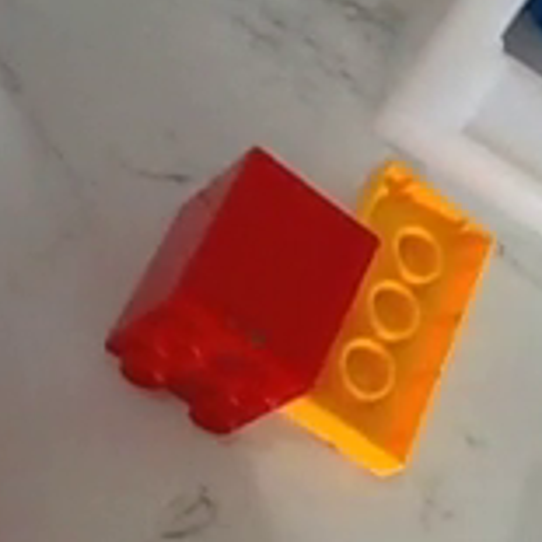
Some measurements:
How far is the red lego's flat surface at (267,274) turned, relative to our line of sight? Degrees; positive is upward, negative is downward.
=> 22
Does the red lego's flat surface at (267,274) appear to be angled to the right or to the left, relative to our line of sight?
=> To the right.
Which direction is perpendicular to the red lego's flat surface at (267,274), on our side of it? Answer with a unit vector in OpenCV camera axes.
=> x=0.46, y=-0.34, z=-0.82
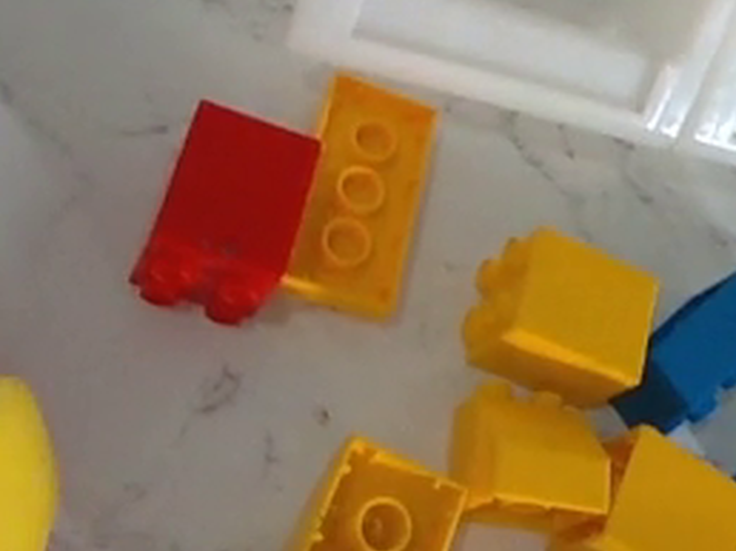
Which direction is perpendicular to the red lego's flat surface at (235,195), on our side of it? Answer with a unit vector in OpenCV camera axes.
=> x=0.31, y=-0.32, z=-0.90
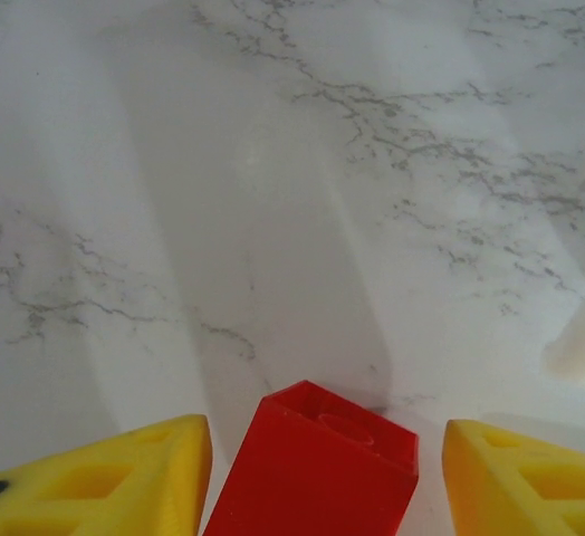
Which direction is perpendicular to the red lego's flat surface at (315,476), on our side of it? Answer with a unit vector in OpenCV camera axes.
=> x=-0.22, y=-0.12, z=-0.97
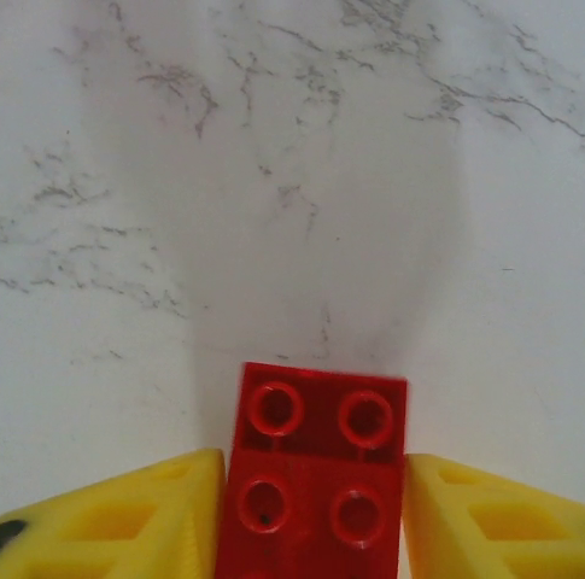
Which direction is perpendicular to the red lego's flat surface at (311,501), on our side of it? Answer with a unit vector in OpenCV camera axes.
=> x=-0.10, y=-0.20, z=-0.97
